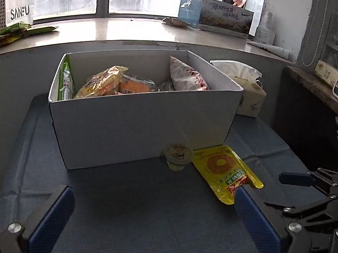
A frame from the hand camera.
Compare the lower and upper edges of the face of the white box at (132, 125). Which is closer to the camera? Upper
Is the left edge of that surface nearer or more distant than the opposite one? Nearer
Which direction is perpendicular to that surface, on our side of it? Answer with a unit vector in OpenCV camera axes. x=0.37, y=0.60, z=-0.71
